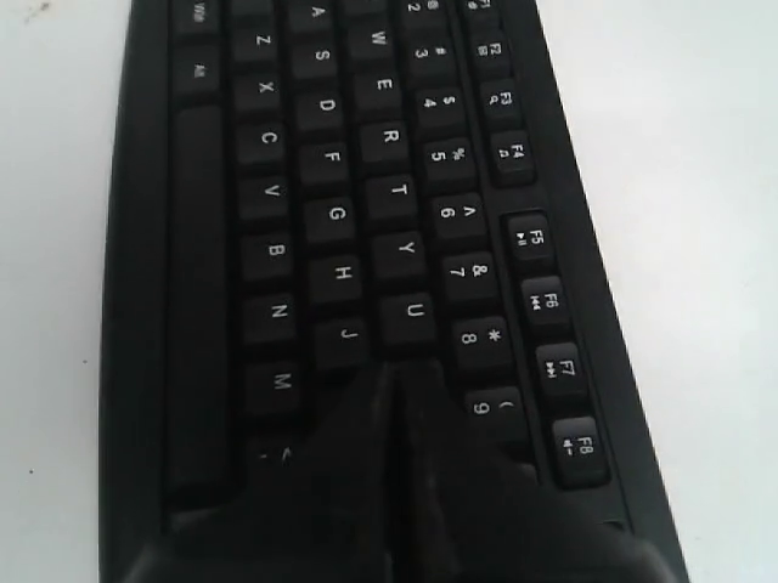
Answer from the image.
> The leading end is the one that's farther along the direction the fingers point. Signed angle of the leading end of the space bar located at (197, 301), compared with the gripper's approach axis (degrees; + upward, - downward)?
48
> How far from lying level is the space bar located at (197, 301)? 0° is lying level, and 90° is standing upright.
0°.
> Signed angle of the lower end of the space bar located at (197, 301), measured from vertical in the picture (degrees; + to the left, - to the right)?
0
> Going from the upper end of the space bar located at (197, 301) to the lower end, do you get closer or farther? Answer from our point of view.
Closer.
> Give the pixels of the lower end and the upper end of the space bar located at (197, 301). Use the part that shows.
(197, 504) and (196, 105)
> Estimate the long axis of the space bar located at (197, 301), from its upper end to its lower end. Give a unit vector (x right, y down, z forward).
[0.12, 0.94, -0.32]
